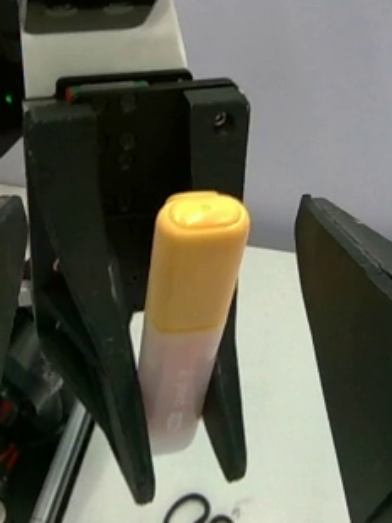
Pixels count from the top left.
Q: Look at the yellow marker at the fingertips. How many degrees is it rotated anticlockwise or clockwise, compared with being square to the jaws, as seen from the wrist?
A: 6 degrees clockwise.
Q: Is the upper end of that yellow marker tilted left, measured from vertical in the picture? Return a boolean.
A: False
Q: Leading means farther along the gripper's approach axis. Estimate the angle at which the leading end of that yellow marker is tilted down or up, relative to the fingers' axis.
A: 74 degrees up.
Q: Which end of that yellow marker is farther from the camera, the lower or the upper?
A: Lower.
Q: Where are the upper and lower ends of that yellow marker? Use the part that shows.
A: x=206, y=190 and x=162, y=454
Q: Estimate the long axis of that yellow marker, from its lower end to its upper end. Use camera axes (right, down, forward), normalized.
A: (0.12, -0.70, -0.70)
